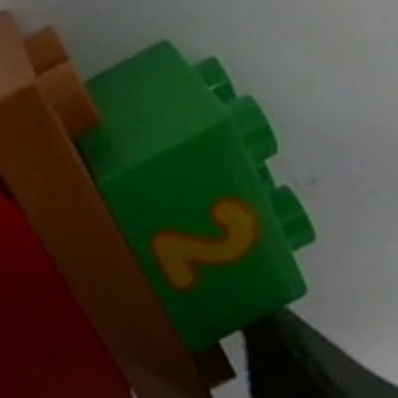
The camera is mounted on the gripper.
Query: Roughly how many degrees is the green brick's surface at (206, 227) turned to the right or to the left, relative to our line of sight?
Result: 19° right
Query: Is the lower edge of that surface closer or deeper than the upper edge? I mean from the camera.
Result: deeper
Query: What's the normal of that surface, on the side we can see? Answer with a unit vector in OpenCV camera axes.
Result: x=0.29, y=0.41, z=-0.86
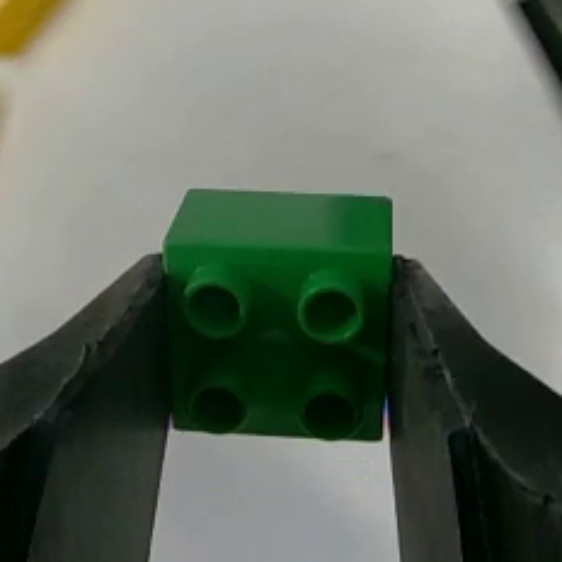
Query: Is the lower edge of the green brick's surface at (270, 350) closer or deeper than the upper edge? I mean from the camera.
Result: deeper
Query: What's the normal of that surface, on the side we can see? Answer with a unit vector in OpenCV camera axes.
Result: x=-0.06, y=0.51, z=-0.86
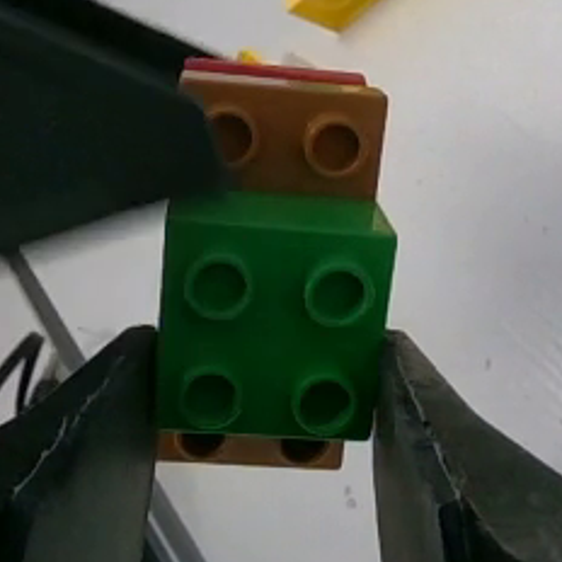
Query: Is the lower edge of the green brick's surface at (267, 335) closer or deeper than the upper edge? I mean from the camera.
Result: deeper
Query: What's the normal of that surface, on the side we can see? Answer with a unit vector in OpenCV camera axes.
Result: x=0.03, y=0.36, z=-0.93
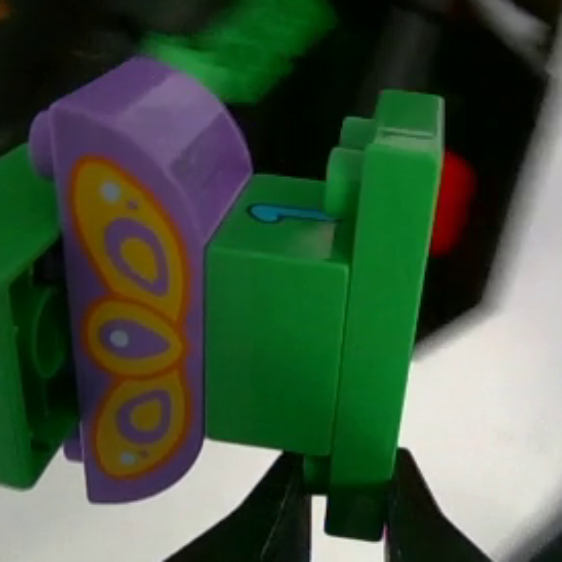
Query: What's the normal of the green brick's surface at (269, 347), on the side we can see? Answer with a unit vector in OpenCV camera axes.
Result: x=-0.19, y=0.45, z=-0.87
